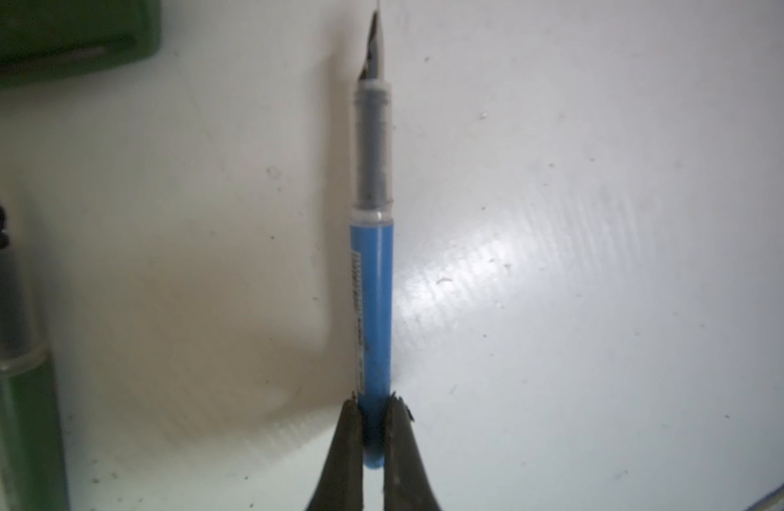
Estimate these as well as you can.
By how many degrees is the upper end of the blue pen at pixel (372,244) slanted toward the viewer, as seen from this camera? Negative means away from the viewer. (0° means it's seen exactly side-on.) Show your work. Ends: upper (370,10); lower (374,467)
Axis, lower to upper (right, down, forward): [0.00, -0.99, -0.12]
Result: 7
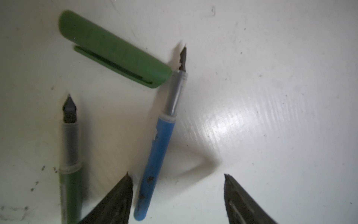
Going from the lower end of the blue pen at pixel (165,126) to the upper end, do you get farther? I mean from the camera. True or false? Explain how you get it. Ends: upper (188,48); lower (137,220)
Axis, lower to upper (right, down, forward): [0.31, -0.93, -0.18]
Result: False.
